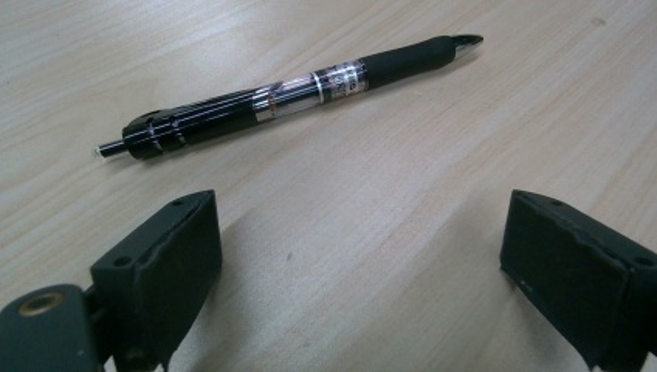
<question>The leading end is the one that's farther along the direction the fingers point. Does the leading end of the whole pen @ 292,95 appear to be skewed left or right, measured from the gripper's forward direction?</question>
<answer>Right</answer>
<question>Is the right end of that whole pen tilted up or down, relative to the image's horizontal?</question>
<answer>Up</answer>
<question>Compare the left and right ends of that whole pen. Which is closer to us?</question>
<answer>Left</answer>
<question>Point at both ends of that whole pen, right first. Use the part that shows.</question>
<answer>483,40 and 97,153</answer>
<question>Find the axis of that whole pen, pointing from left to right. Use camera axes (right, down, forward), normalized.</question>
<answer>(0.93, -0.32, 0.17)</answer>
